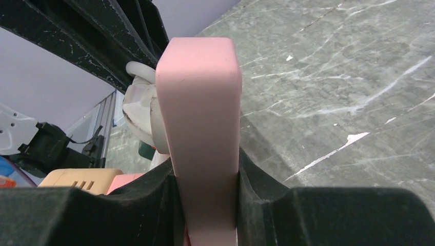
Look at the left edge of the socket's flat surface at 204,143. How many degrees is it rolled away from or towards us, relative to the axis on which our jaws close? Towards us by 3 degrees
